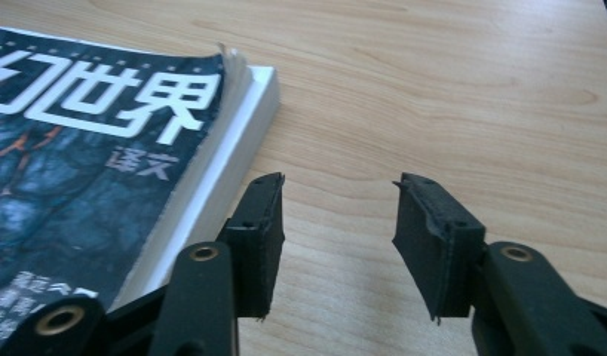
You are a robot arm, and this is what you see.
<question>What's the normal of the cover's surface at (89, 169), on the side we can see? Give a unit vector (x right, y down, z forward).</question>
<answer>(-0.08, -0.55, -0.83)</answer>
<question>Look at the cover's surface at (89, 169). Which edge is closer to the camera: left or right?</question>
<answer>Right.</answer>
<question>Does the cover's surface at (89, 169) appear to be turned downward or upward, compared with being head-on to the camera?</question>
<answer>Up.</answer>
